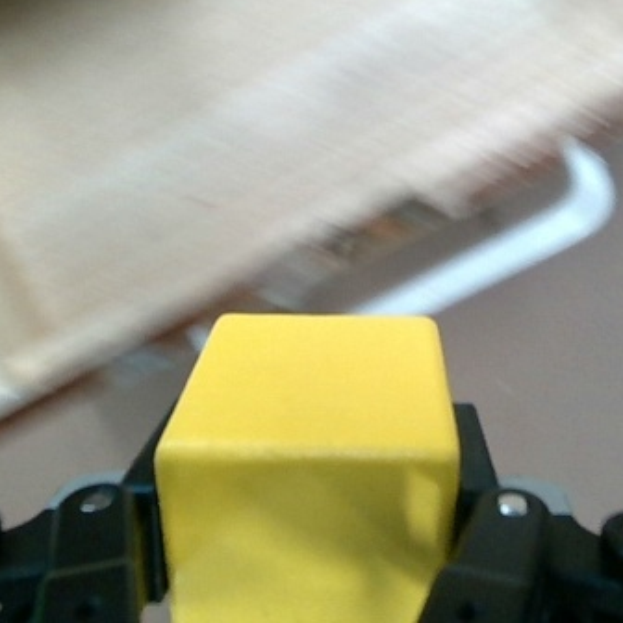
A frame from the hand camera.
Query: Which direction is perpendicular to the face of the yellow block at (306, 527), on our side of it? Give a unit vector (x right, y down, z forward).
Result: x=-0.10, y=0.40, z=-0.91
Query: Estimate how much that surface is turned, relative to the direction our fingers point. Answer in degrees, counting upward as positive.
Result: -7
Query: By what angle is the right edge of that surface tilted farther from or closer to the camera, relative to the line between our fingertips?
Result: closer by 2°
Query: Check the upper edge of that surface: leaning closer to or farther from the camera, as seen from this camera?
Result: closer
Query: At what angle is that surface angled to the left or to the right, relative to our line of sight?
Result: left by 7°
